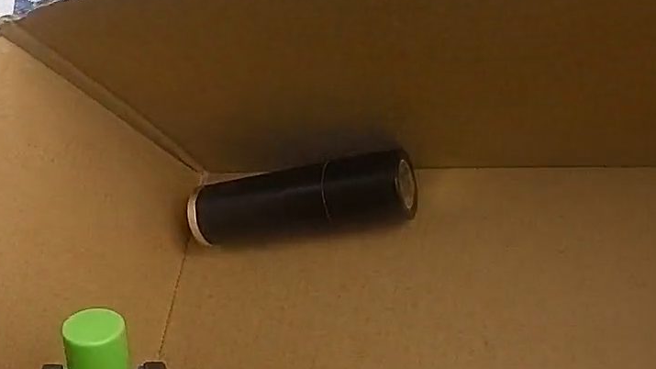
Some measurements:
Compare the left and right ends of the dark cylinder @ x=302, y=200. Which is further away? The left end.
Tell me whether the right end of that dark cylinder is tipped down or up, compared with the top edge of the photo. Up.
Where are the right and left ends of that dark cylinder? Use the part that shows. x=416, y=180 and x=188, y=220
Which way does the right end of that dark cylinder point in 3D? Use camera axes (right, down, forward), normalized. (0.88, -0.16, -0.45)
